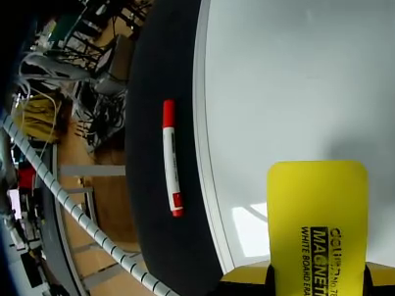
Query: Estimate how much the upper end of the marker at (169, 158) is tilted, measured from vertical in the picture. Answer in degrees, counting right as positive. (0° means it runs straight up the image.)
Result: -4
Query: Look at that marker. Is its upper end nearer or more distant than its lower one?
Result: More distant.
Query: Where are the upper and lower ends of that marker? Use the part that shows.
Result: (169, 99) and (178, 217)
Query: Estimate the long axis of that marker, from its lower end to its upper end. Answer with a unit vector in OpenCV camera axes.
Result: x=-0.10, y=-0.97, z=0.21
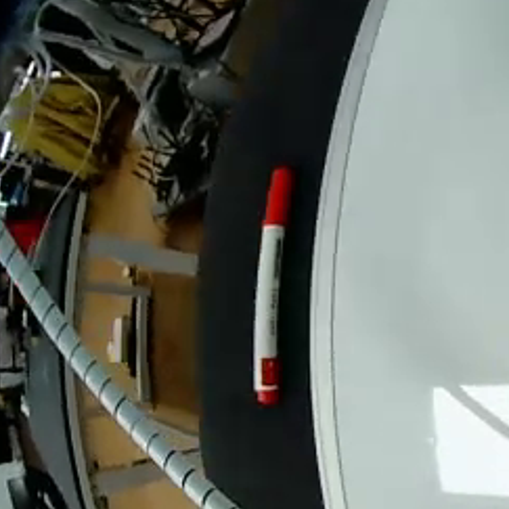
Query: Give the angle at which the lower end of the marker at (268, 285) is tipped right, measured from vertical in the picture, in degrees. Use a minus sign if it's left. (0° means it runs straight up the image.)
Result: -4
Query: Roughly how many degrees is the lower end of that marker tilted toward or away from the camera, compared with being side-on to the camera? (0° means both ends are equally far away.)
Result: 7° toward.
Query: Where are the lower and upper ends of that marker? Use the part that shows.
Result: (267, 403) and (284, 168)
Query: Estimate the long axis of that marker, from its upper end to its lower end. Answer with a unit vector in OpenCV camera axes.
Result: x=-0.09, y=0.98, z=-0.17
